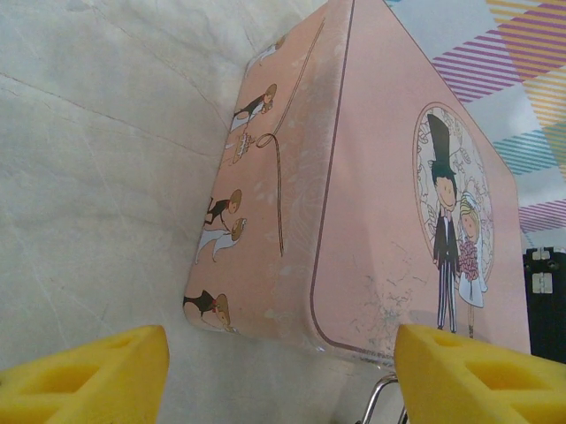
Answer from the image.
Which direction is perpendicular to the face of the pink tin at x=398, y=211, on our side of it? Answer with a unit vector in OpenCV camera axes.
x=0.67, y=-0.16, z=-0.73
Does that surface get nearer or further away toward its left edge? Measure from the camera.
nearer
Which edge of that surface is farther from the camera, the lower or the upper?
the upper edge
